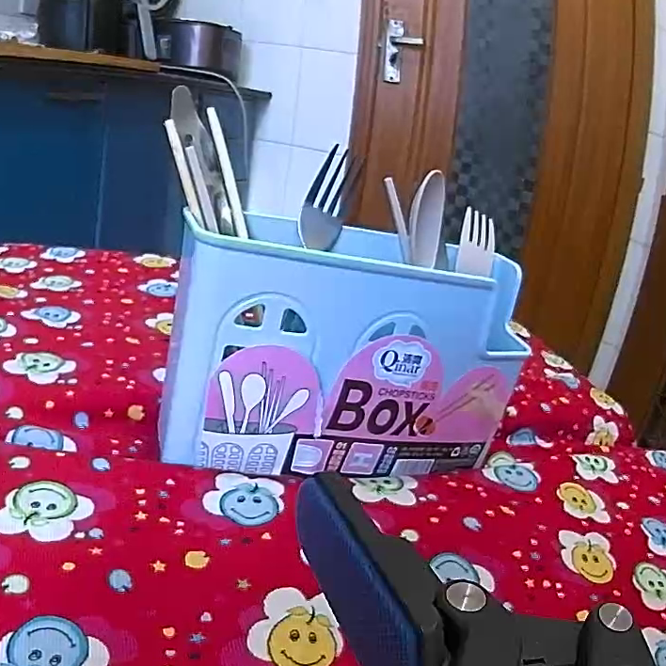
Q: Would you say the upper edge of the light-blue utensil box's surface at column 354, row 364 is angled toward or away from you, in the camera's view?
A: toward
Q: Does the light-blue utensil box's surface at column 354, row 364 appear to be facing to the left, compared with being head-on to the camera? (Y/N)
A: N
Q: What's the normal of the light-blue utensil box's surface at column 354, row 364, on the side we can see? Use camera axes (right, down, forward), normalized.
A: [0.33, 0.40, -0.85]
